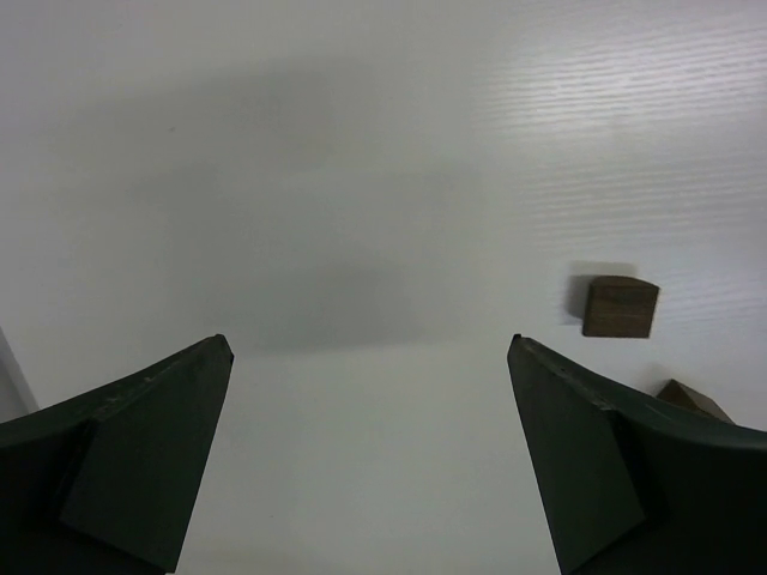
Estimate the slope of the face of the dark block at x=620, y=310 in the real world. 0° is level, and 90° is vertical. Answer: 3°
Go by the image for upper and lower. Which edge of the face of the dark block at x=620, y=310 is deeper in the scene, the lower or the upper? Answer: The lower edge
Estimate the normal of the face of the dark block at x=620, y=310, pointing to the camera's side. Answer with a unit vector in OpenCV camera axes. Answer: x=-0.12, y=0.31, z=-0.94
